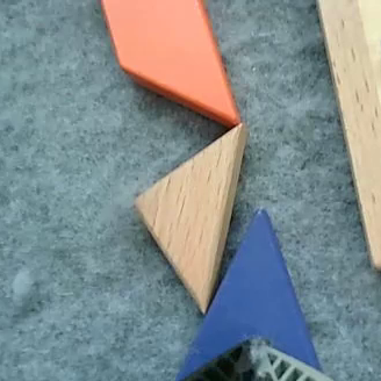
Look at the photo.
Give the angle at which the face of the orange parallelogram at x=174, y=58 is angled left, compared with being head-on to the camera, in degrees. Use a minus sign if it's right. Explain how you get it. Normal (right, down, forward): x=-0.30, y=-0.19, z=-0.93
Result: 20
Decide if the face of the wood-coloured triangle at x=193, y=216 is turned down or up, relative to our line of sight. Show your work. Normal (right, down, forward): x=-0.28, y=-0.21, z=-0.93
Result: up
